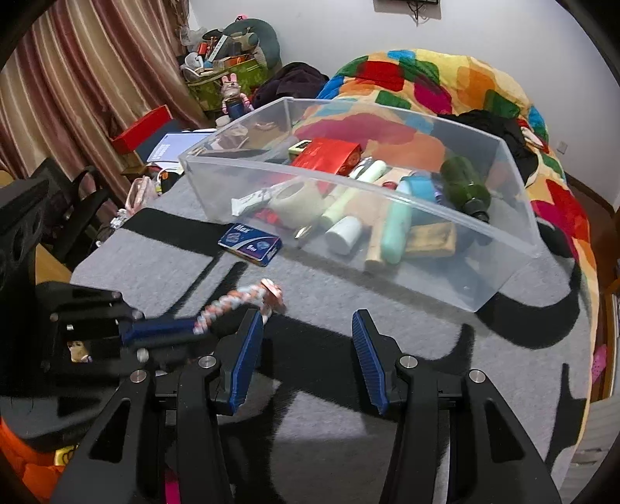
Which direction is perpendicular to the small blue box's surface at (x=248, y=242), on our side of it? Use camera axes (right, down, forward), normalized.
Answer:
x=-0.10, y=-0.63, z=-0.77
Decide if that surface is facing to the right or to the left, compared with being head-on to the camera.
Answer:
to the left
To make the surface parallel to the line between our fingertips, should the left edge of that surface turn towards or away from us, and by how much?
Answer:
turn it towards us by 7 degrees
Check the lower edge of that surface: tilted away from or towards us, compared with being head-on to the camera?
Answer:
towards us
